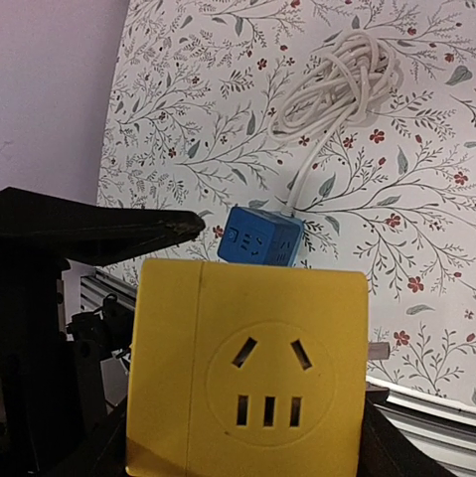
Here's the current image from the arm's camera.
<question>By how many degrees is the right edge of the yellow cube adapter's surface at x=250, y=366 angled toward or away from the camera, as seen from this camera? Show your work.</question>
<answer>Normal (right, down, forward): x=0.03, y=-0.27, z=-0.96
Result: 4° away</answer>
